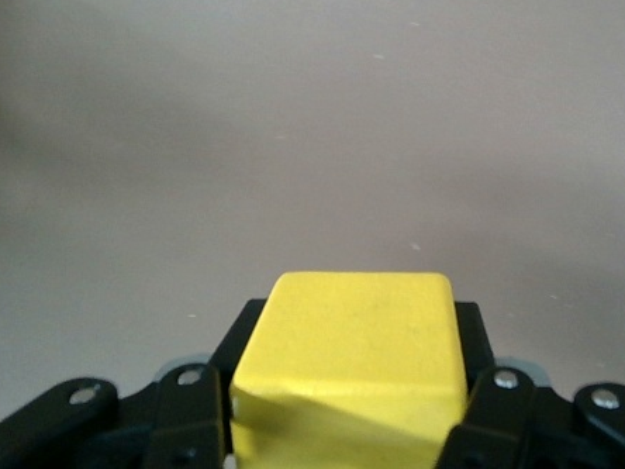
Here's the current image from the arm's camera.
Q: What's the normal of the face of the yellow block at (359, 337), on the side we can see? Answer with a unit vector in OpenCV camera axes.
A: x=-0.01, y=-0.90, z=-0.44
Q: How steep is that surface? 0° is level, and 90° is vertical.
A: 84°
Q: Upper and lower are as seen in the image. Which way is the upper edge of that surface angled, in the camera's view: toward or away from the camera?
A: away from the camera
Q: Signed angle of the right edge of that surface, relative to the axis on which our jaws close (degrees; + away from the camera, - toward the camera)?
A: 3
